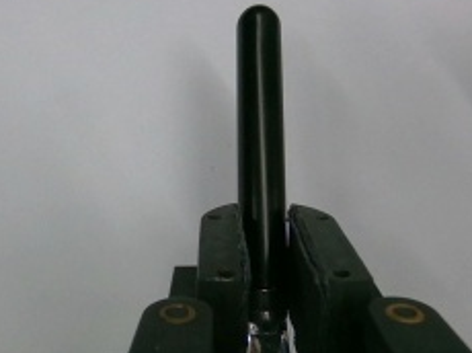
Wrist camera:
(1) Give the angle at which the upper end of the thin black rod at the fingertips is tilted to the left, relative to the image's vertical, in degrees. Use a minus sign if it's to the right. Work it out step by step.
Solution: Ends: upper [256, 6]; lower [266, 294]
Result: 2
